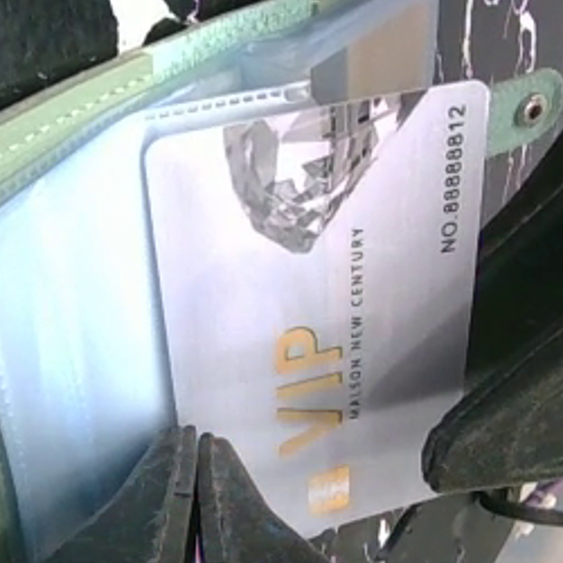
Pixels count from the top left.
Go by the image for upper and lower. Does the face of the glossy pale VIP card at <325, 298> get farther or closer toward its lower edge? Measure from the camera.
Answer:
farther
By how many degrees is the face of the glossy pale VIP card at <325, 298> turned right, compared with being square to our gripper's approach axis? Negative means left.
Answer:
21
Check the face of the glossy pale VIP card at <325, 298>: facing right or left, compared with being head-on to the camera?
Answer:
right
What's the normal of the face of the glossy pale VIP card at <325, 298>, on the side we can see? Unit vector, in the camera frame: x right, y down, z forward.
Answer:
(0.41, 0.43, -0.80)
